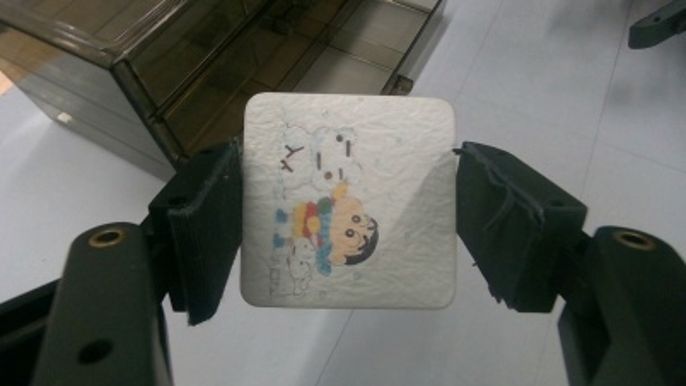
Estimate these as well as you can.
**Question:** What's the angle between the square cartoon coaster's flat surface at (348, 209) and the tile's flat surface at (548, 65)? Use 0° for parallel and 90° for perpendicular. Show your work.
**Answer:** Normal (right, down, forward): (0.05, -0.16, -0.99)
Other normal: (0.02, -0.49, -0.87)
Result: 21°

